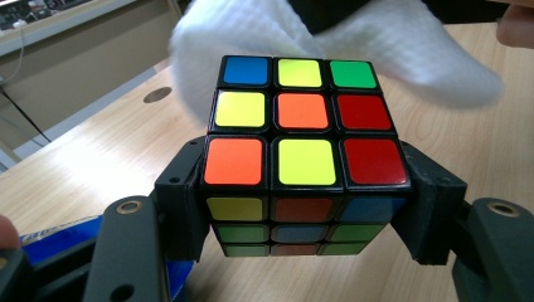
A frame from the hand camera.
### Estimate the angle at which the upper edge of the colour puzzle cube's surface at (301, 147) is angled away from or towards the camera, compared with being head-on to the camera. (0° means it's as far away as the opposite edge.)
35° away

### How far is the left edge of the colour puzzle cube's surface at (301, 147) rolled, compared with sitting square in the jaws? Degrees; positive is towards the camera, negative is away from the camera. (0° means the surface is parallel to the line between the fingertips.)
4

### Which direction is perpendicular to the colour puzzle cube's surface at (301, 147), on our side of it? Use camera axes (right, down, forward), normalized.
(0.06, -0.56, -0.83)

